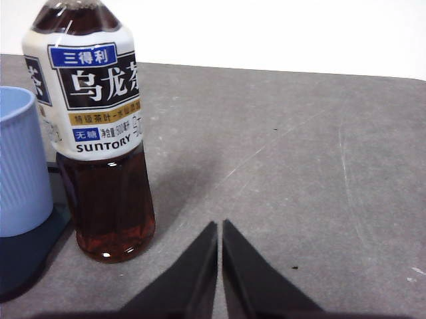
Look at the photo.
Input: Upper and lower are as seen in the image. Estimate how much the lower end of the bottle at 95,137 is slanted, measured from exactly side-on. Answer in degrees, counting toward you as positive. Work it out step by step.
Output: Ends: lower 117,262; upper 70,0
Axis, upper to lower (right, down, forward): [-0.05, 0.84, 0.54]
Result: -33
